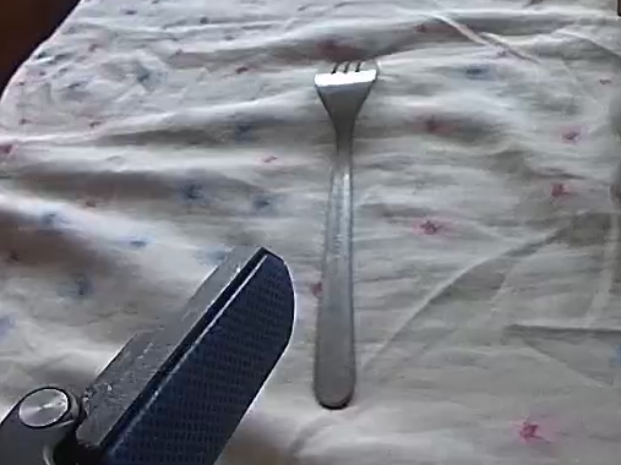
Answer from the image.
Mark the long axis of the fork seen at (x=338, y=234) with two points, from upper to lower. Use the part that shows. (x=348, y=59) and (x=337, y=408)
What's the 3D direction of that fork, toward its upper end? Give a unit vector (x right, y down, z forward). x=0.07, y=-0.75, z=0.66
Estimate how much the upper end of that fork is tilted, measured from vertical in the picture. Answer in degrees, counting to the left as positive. -2
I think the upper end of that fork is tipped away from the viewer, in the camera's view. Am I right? Yes.
